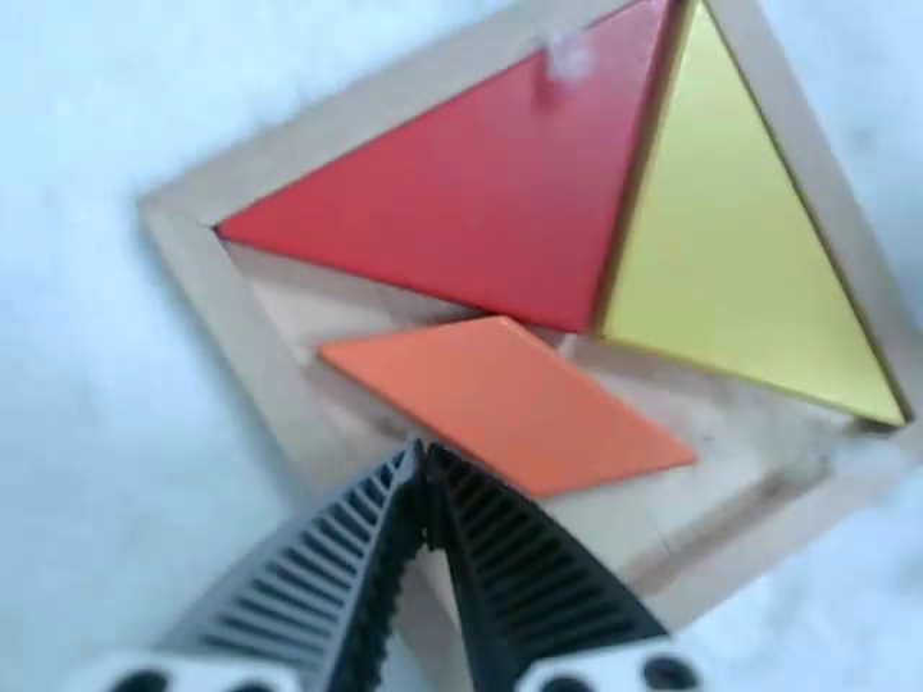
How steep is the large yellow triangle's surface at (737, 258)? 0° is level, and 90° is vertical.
1 degree
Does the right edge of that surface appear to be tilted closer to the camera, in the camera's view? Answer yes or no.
No
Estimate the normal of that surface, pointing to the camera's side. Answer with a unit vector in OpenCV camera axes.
[0.17, 0.02, -0.99]
